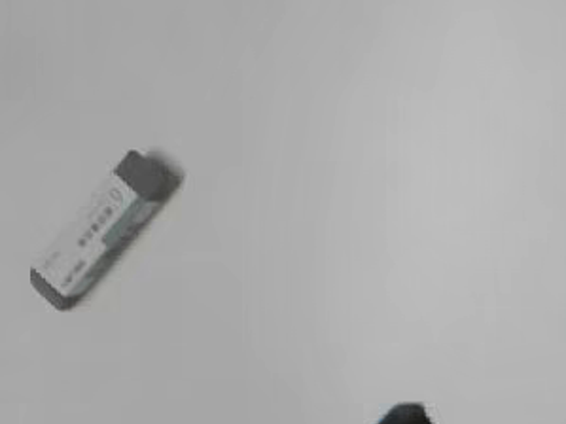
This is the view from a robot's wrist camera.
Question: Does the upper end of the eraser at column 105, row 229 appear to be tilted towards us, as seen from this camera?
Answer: Yep.

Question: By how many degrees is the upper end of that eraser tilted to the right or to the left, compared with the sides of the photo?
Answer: 40 degrees right.

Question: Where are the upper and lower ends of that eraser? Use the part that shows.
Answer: column 162, row 161 and column 45, row 301

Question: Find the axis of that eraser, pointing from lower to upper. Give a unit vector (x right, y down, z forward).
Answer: [0.60, -0.74, -0.30]

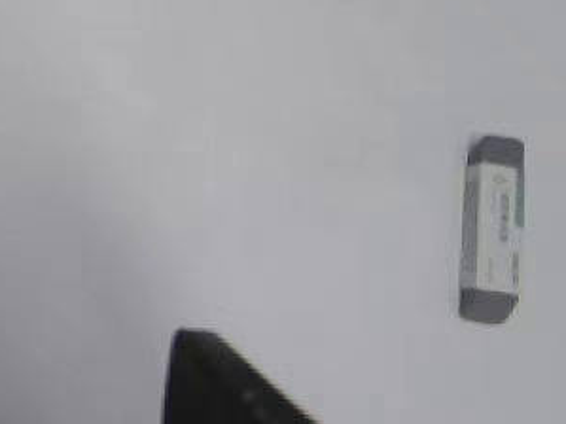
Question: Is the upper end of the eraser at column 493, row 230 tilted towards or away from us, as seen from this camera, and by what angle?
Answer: 9 degrees away.

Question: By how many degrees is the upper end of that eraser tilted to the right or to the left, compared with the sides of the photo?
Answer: 4 degrees right.

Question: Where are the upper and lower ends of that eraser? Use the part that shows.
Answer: column 499, row 138 and column 487, row 323

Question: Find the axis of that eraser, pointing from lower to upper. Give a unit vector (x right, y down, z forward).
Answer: [0.11, -0.98, 0.15]

